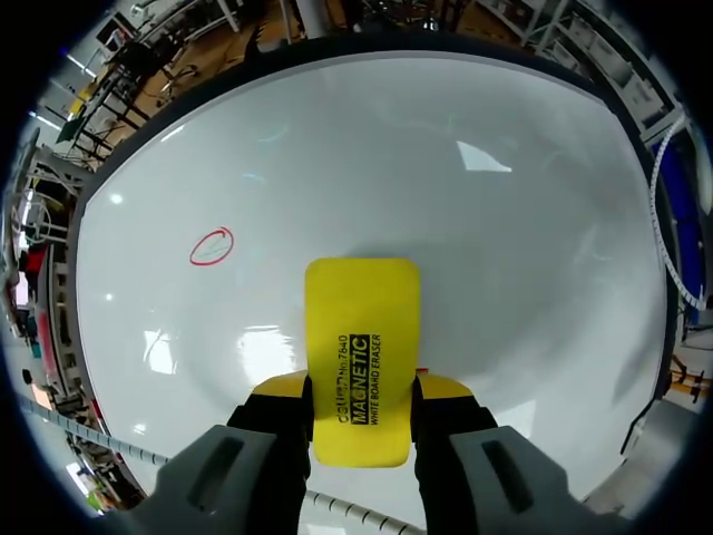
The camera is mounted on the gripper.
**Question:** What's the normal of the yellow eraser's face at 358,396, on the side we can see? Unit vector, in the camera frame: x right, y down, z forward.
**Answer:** x=-0.02, y=0.00, z=-1.00

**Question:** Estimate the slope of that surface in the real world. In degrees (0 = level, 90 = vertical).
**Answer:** 7 degrees

